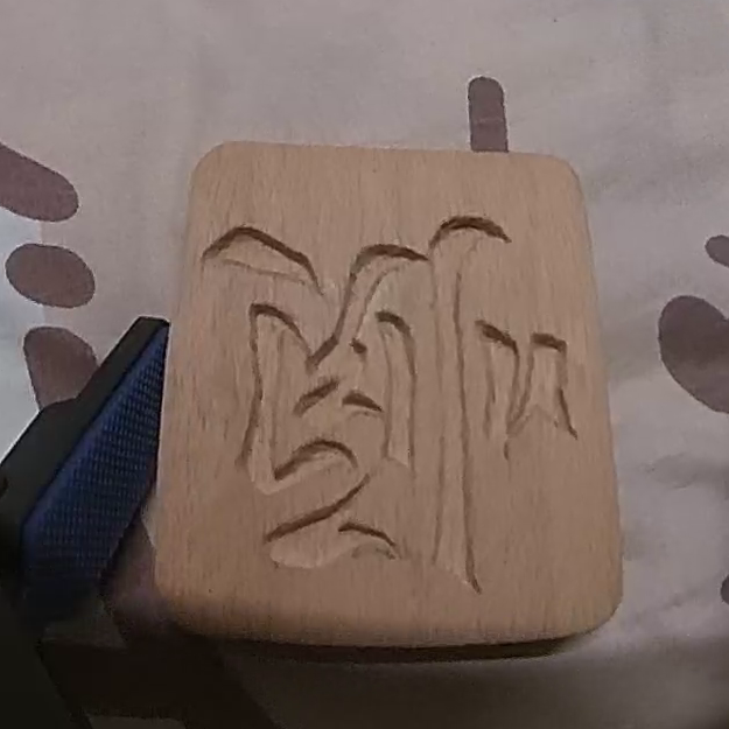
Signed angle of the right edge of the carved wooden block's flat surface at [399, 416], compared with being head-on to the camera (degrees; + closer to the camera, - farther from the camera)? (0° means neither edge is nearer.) -3
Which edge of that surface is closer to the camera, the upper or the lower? the lower edge
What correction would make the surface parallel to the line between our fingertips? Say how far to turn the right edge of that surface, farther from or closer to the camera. turn it closer to the camera by 8 degrees
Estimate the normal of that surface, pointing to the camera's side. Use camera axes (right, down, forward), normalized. x=0.01, y=-0.25, z=-0.97
